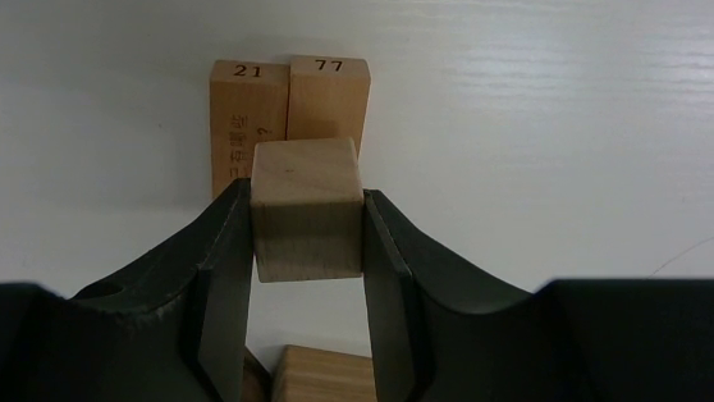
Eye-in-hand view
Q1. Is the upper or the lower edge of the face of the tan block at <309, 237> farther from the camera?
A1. The lower edge

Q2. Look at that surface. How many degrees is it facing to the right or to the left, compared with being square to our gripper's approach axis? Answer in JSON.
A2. {"direction": "none", "degrees": 0}

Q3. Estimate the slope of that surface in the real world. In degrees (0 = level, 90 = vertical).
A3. 5 degrees

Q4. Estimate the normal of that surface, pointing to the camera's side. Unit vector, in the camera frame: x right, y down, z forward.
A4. [0.08, 0.59, -0.80]

